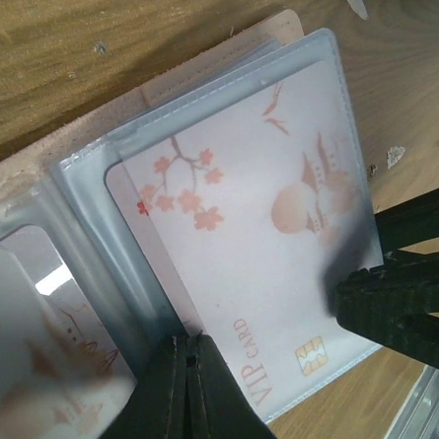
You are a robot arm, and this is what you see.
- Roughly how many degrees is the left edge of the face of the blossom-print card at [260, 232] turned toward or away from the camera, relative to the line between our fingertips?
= 20 degrees toward.
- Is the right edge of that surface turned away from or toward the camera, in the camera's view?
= Away.
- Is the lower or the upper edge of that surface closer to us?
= Upper.
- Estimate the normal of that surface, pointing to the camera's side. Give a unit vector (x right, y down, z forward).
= [0.42, 0.30, -0.85]
